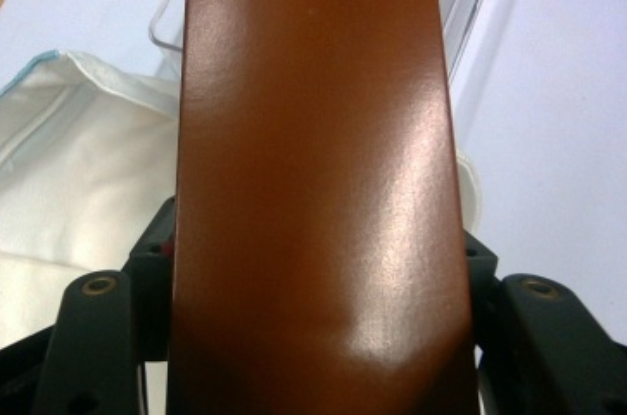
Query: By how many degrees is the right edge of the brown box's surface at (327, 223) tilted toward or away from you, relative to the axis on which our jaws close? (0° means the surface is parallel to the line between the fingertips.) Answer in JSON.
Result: {"direction": "none", "degrees": 0}
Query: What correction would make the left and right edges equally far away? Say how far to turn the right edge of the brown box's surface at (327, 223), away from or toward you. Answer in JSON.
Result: {"turn": "toward", "degrees": 9}
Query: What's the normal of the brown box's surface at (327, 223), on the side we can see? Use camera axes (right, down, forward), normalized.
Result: [0.13, -0.17, -0.98]
